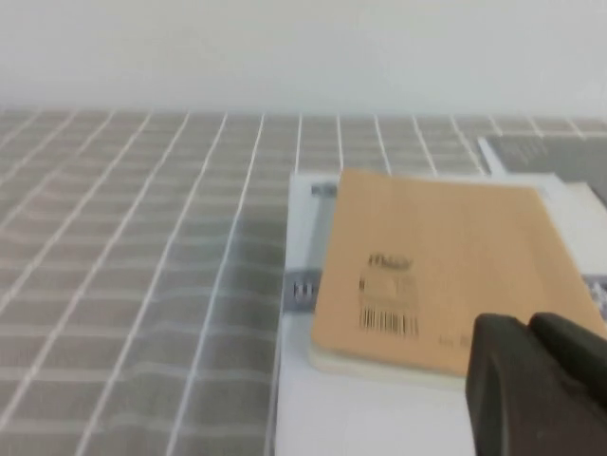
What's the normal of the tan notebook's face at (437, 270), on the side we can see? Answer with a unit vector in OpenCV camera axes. [0.06, -0.87, -0.49]
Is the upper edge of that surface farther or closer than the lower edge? farther
